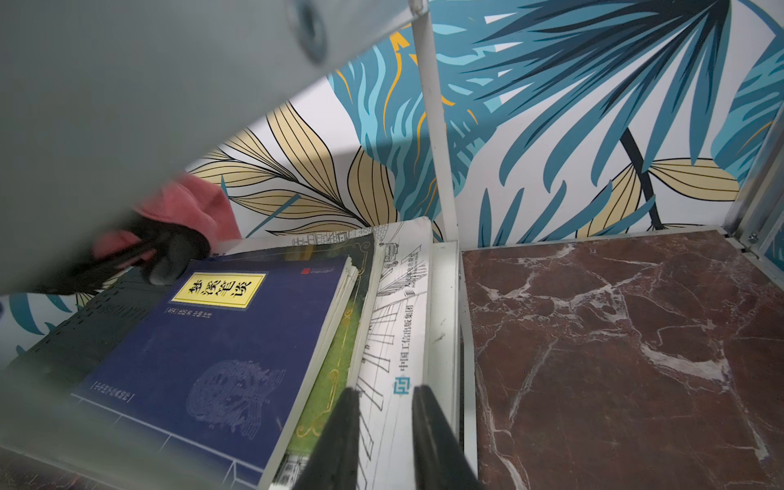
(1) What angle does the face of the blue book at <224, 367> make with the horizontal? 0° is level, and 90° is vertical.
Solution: 3 degrees
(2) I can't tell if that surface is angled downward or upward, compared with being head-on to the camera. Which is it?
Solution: upward
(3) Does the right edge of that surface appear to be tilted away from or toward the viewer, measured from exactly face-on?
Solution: toward the viewer
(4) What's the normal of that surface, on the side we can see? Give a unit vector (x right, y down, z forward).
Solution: (-0.27, -0.72, -0.64)
